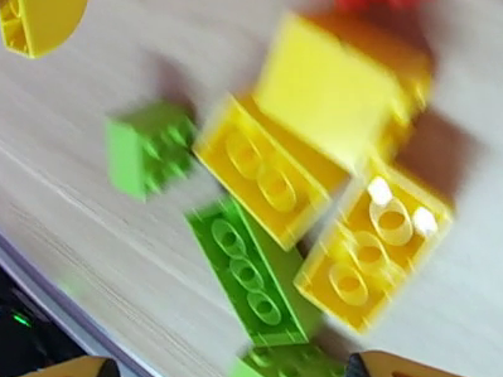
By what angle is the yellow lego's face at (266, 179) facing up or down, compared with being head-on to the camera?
24 degrees down

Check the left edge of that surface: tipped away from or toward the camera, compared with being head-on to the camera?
away

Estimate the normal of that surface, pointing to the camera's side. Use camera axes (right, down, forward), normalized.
(-0.55, 0.36, -0.75)

